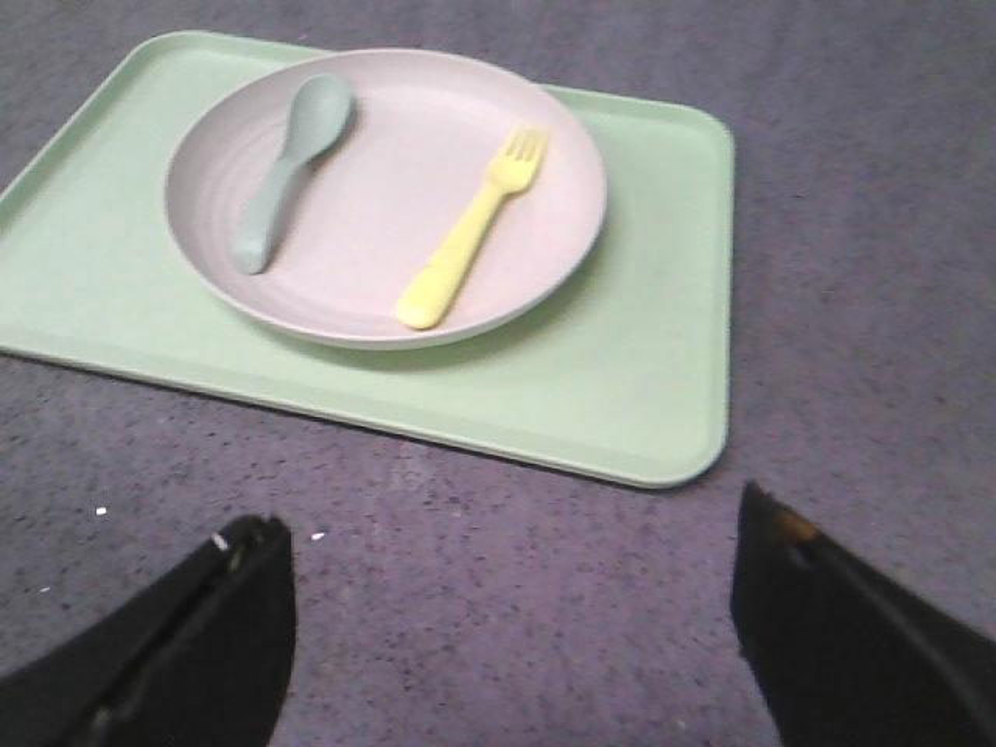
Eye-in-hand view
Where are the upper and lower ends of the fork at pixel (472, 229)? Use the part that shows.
(538, 126) and (409, 327)

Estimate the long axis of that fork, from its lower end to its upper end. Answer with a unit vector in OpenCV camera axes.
(0.37, -0.72, 0.59)

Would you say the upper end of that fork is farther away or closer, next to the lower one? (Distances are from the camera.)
farther away

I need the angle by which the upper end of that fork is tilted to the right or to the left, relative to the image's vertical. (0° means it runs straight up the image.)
33 degrees to the right

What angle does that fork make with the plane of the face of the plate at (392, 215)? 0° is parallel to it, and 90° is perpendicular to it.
3 degrees

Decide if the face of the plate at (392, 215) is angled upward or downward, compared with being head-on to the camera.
upward

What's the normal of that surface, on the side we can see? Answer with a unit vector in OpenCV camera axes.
(0.04, -0.58, -0.82)

